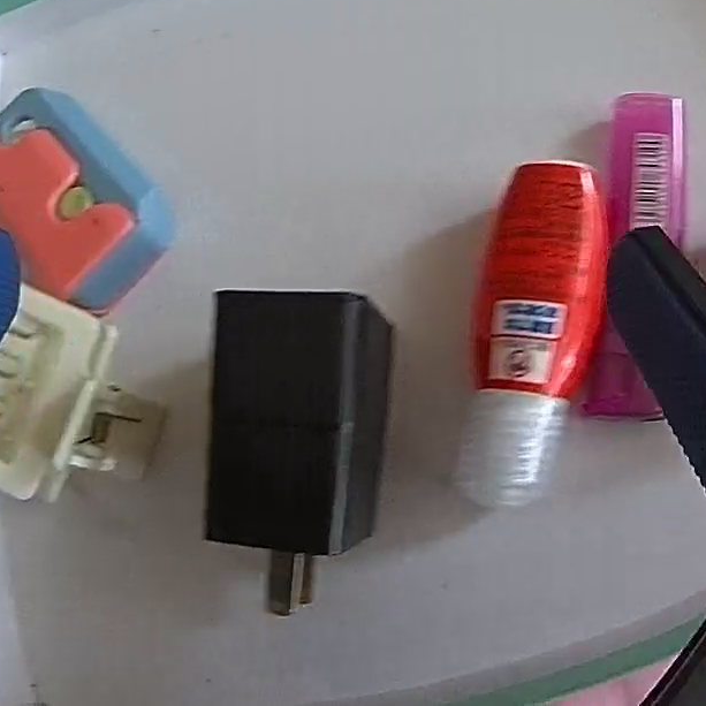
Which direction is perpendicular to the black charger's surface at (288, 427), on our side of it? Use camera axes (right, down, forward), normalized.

x=-0.17, y=-0.05, z=-0.98

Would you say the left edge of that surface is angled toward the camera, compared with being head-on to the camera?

No.

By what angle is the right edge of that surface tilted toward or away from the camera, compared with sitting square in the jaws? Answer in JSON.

{"direction": "toward", "degrees": 14}

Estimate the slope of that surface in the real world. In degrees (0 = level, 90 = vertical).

9 deg.

